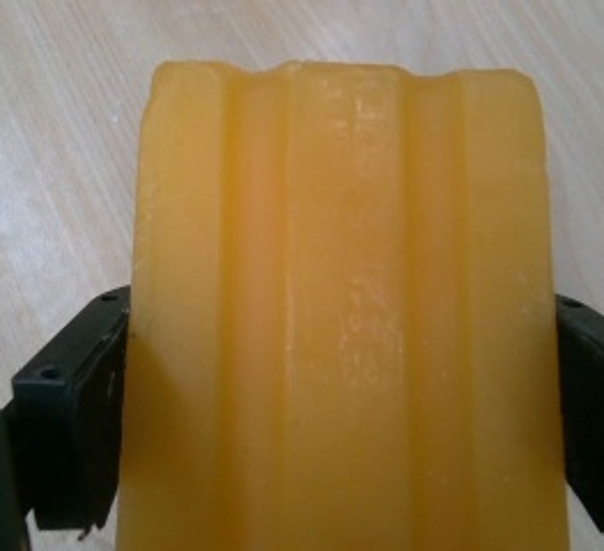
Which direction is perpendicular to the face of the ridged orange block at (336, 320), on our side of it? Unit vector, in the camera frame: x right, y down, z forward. (0.03, -0.14, -0.99)
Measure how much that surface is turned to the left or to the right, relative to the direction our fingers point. left by 1 degree
